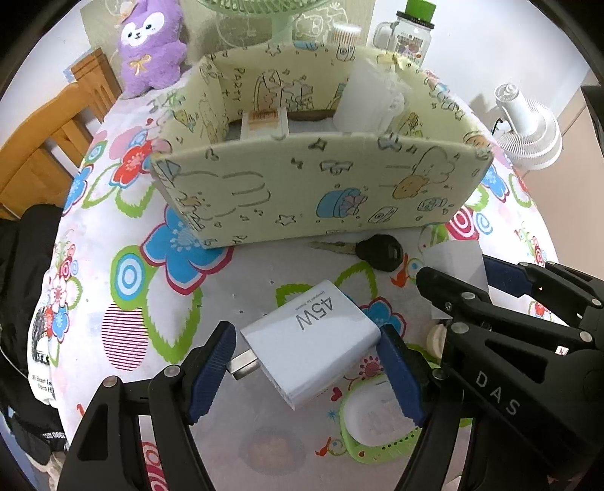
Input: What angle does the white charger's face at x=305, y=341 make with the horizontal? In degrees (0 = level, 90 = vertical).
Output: 8 degrees.
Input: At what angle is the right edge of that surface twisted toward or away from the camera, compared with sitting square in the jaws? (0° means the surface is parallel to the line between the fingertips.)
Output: Away by 4 degrees.
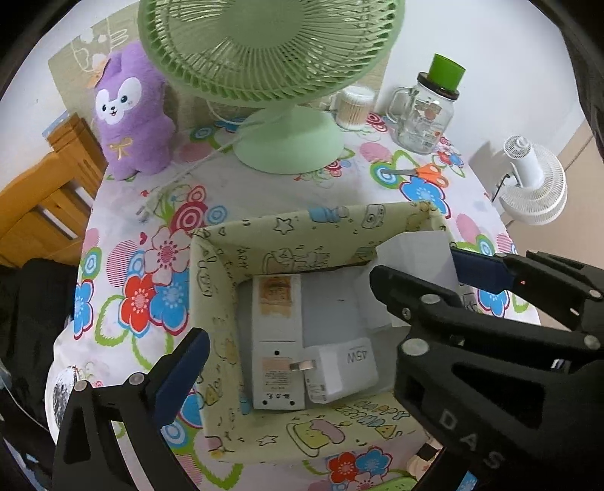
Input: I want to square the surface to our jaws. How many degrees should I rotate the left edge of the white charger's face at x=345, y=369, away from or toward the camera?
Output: Turn it away from the camera by 25 degrees.
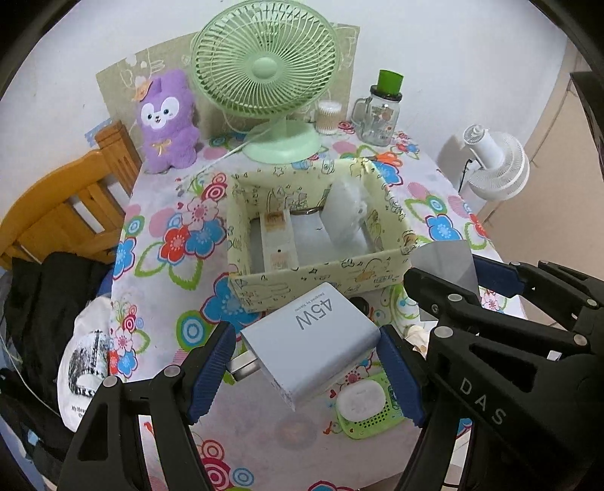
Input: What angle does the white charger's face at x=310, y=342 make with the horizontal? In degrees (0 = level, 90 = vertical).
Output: 7 degrees.
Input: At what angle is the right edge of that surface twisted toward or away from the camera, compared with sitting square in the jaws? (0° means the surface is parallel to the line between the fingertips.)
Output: Away by 2 degrees.
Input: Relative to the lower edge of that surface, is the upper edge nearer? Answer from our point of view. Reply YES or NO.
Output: NO
